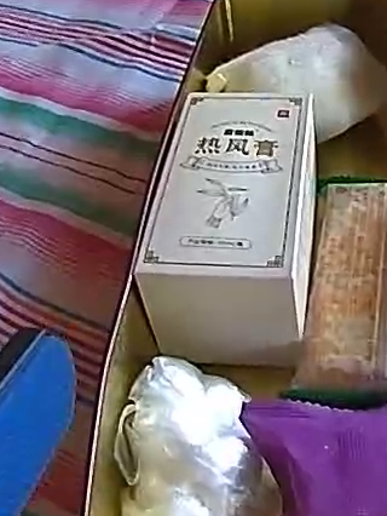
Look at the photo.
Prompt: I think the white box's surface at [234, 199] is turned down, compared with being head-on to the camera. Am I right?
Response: Nope

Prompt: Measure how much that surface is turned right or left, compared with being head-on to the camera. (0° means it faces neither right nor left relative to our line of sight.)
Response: 7 degrees left

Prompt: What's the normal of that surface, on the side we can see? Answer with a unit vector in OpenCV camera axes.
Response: (-0.13, -0.66, -0.74)

